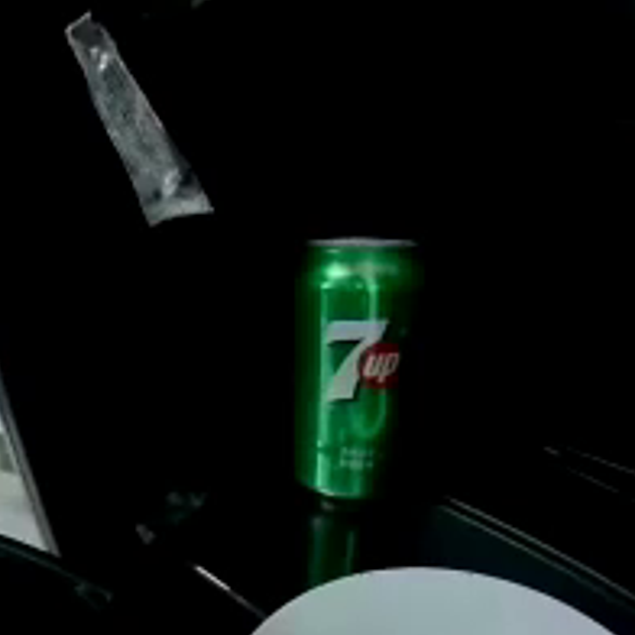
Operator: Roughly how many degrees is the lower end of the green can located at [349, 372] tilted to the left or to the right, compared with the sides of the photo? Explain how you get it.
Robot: Ends: lower [334, 499]; upper [361, 236]
Result: Left by 6°
